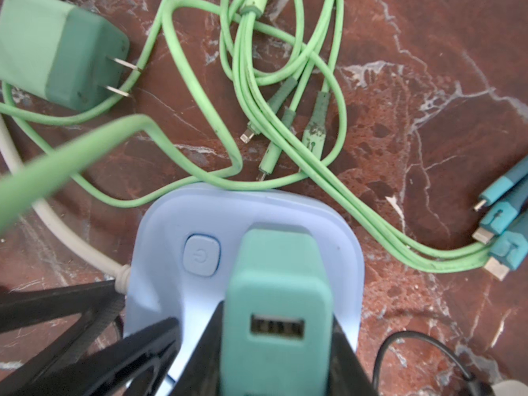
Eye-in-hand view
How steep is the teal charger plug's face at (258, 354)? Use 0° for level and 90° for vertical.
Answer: 4 degrees
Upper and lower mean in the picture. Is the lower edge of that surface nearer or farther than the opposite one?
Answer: farther
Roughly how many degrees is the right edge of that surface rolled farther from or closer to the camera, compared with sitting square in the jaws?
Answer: 2 degrees closer
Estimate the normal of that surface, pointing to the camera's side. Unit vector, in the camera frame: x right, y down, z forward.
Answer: [-0.05, 0.10, -0.99]
